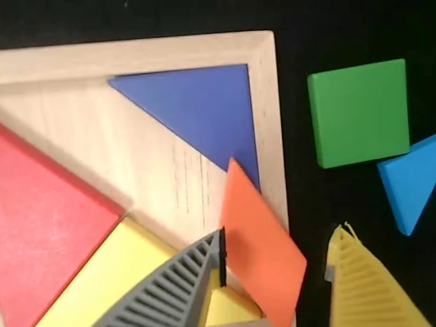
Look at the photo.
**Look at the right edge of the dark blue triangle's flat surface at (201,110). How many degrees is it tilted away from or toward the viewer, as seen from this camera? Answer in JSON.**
{"direction": "toward", "degrees": 4}

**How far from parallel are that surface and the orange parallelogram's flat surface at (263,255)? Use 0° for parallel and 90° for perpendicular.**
7°

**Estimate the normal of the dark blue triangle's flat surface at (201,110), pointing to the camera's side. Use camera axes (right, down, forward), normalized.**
(-0.02, 0.23, -0.97)

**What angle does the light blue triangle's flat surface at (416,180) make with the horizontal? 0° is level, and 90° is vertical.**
2°

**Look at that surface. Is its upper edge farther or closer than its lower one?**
closer

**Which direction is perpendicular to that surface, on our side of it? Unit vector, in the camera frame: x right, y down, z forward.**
(0.04, 0.19, -0.98)

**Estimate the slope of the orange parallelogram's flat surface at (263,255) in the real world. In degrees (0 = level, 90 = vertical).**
2°

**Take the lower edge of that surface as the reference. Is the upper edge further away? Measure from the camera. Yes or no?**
no

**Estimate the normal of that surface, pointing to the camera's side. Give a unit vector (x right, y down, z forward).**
(0.05, 0.13, -0.99)

